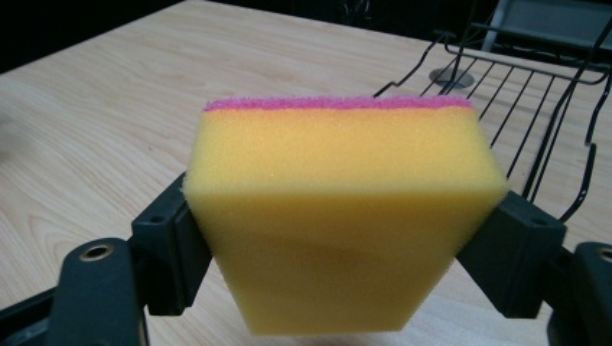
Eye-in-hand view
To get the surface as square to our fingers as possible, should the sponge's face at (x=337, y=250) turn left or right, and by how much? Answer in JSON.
{"turn": "left", "degrees": 2}
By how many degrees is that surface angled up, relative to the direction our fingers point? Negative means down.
-30
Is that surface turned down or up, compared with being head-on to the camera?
Down.
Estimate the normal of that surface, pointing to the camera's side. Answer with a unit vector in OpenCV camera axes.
x=0.03, y=0.74, z=-0.67
